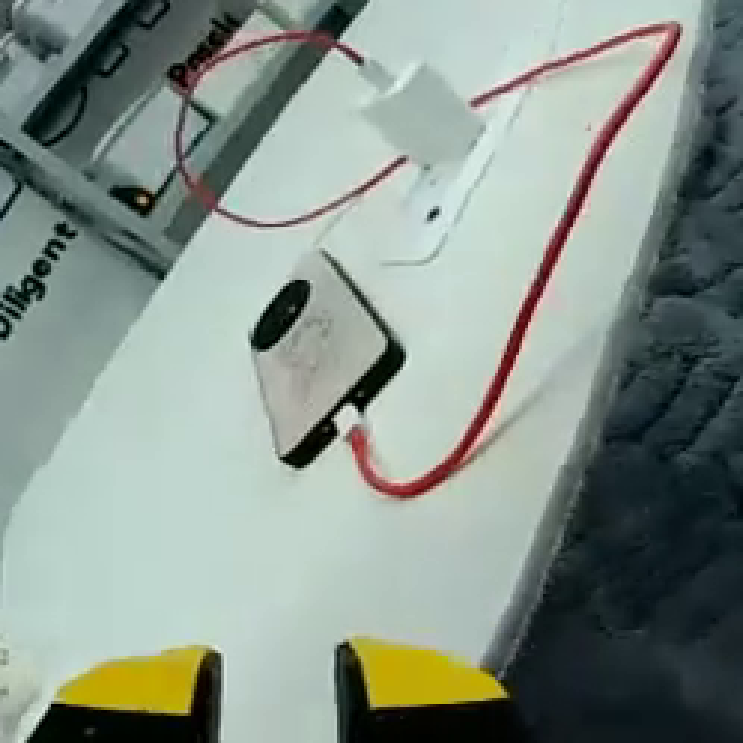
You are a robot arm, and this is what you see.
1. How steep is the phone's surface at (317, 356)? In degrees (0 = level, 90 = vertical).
1°
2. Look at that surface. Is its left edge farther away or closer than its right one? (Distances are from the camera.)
farther away
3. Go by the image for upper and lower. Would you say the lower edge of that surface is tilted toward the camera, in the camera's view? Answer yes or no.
yes
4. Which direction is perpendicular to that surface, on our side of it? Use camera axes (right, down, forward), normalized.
[-0.68, -0.53, -0.50]
